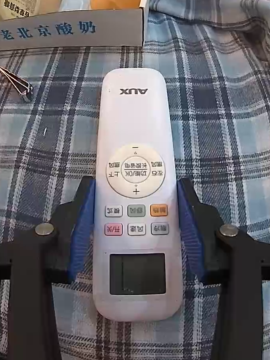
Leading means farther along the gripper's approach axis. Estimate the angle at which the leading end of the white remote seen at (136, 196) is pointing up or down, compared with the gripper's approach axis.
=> up by 43 degrees
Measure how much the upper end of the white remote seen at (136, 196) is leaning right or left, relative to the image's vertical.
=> left by 2 degrees
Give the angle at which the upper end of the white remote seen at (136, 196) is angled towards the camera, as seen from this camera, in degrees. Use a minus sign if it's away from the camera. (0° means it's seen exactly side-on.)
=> -19
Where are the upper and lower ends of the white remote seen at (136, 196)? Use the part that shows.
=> (132, 68) and (139, 321)
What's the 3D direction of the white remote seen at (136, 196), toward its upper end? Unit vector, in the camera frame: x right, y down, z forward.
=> [-0.03, -0.95, 0.31]
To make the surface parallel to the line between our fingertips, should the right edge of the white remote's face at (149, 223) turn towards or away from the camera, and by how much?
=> turn it away from the camera by 3 degrees
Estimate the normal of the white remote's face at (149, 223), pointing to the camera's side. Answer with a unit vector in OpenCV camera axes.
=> [-0.03, -0.31, -0.95]
